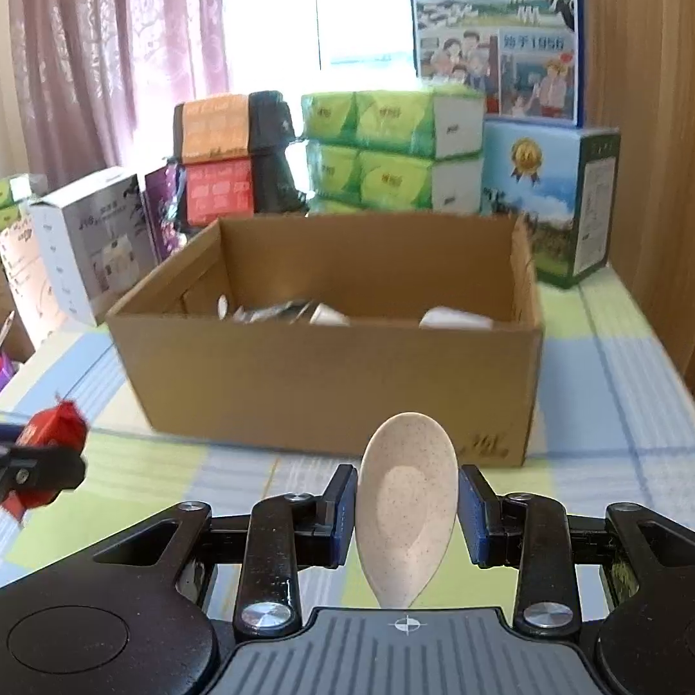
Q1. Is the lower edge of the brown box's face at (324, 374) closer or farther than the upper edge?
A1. farther

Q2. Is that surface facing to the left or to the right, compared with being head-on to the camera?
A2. to the left

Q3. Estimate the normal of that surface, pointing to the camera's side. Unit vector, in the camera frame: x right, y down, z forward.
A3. x=-0.23, y=0.58, z=-0.78

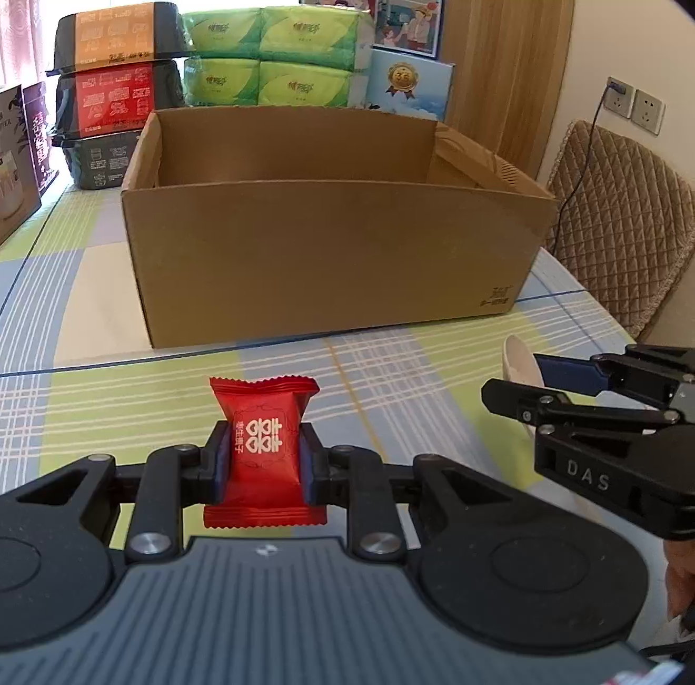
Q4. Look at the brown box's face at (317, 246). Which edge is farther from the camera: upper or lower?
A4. the lower edge

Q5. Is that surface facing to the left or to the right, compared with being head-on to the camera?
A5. to the right

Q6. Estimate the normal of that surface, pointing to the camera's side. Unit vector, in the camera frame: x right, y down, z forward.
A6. x=0.31, y=0.73, z=-0.61

